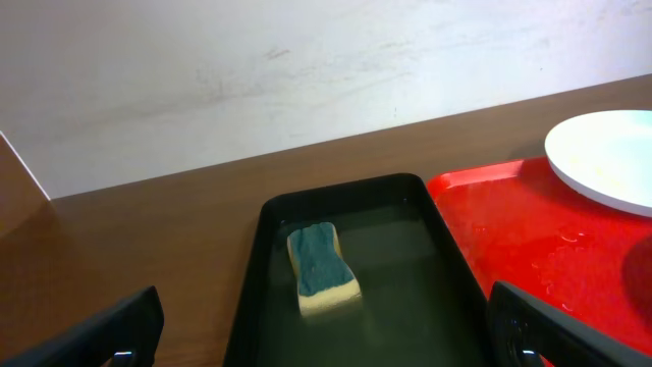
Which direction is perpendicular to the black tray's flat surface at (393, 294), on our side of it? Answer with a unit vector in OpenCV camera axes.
[-0.19, -0.84, -0.50]

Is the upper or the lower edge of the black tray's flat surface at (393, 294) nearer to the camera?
The lower edge.

